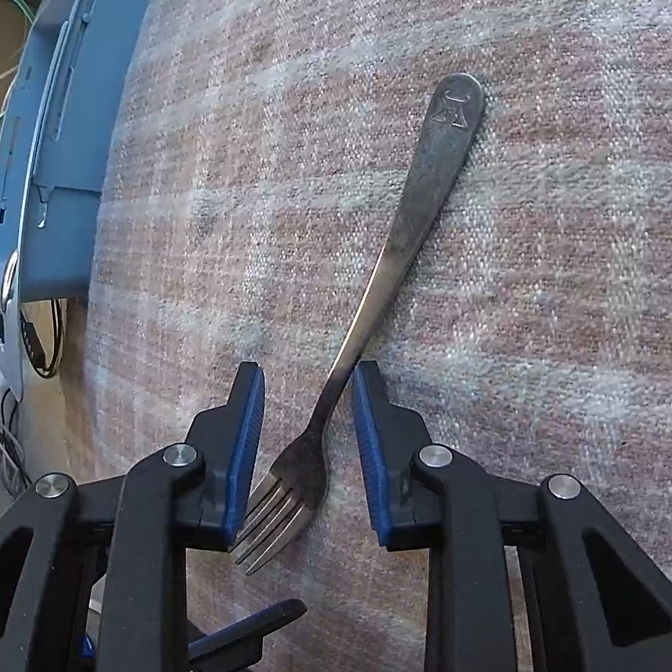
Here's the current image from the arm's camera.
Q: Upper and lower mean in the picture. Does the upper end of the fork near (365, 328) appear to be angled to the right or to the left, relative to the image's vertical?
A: right
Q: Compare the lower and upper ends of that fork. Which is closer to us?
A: upper
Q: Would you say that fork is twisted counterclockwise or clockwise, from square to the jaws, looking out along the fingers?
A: CW
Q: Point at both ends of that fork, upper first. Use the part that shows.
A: (465, 73) and (245, 572)
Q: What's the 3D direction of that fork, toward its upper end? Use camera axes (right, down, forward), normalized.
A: x=0.37, y=-0.87, z=-0.32
